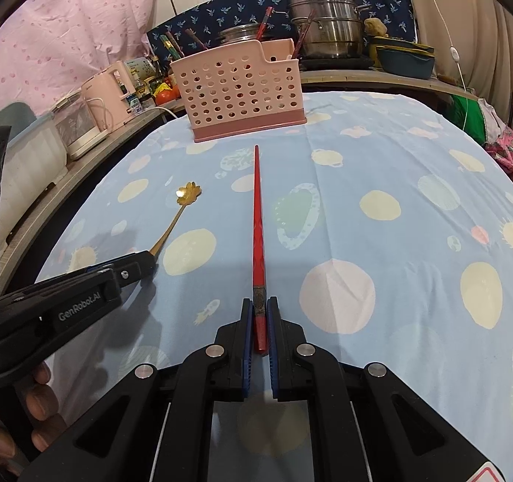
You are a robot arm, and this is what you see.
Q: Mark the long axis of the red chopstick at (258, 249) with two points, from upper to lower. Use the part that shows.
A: (256, 145) and (261, 354)
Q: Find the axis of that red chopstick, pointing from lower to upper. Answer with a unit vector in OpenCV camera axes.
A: [-0.01, -0.72, 0.69]
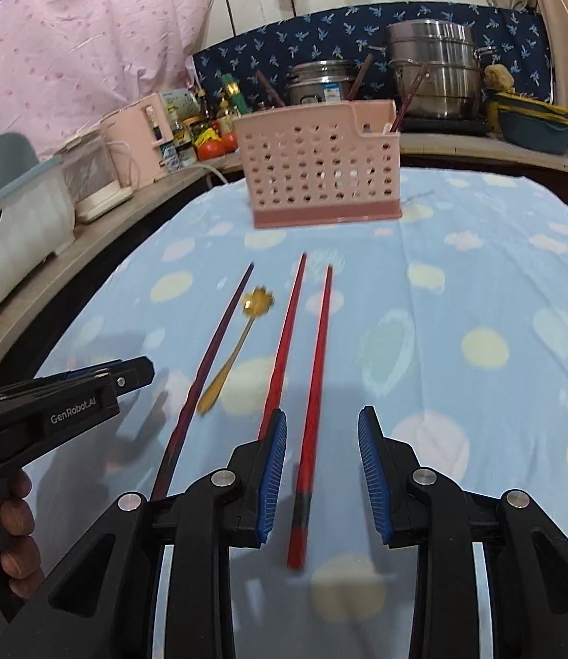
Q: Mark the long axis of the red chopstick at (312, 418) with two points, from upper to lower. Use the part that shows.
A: (330, 265) and (294, 568)
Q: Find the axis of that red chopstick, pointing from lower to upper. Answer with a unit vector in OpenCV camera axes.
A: [0.17, -0.69, 0.71]
